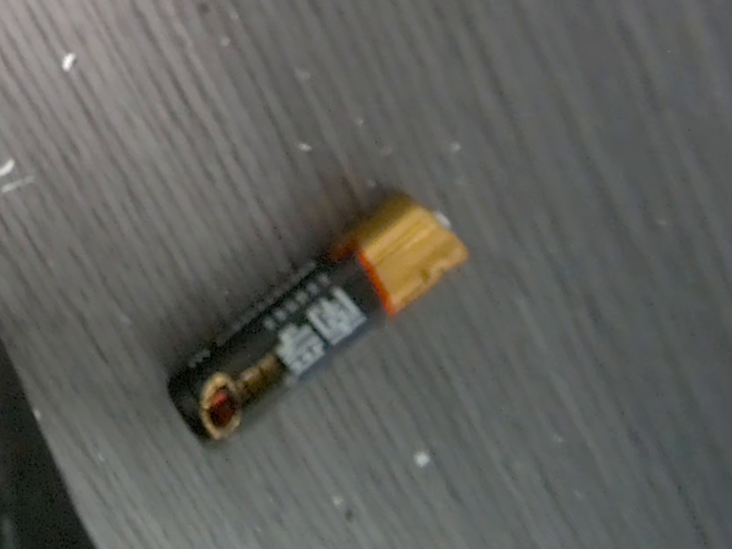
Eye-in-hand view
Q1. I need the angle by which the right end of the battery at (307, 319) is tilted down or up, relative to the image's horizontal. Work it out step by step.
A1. Ends: right (442, 217); left (181, 415)
Result: 37 degrees up

